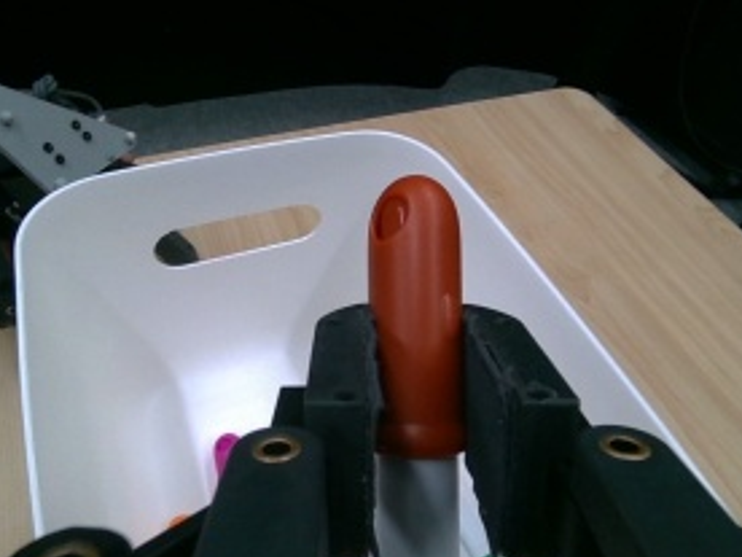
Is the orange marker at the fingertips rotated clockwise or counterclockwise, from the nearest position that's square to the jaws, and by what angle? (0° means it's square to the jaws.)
1 deg CCW

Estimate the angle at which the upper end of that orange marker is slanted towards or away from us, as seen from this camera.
13 deg away

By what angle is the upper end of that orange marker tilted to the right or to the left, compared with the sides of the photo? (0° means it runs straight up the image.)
1 deg left

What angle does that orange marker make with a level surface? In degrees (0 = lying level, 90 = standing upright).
26 deg

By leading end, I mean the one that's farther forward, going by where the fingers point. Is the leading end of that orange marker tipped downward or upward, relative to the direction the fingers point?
up

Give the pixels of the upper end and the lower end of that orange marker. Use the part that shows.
(x=416, y=175) and (x=423, y=458)

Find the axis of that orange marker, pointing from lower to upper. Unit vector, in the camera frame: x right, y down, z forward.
(-0.01, -0.96, 0.27)

